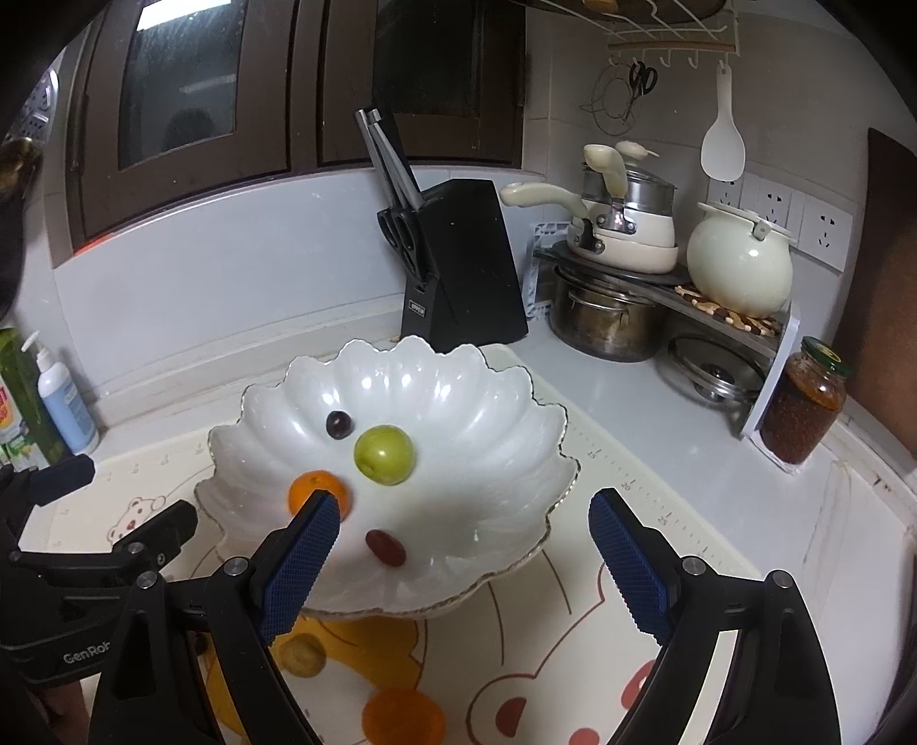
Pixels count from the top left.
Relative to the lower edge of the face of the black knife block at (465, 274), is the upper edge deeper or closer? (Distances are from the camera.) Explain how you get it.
Normal (right, down, forward): x=0.52, y=0.45, z=-0.73
Result: closer
